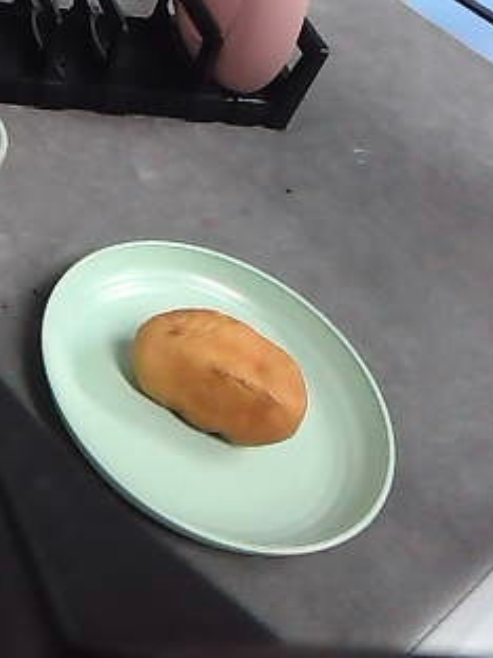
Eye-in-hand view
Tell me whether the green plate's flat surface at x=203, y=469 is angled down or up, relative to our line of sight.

up

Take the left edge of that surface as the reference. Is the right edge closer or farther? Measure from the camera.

farther

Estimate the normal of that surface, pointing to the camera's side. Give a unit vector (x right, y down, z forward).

x=0.41, y=-0.61, z=-0.68

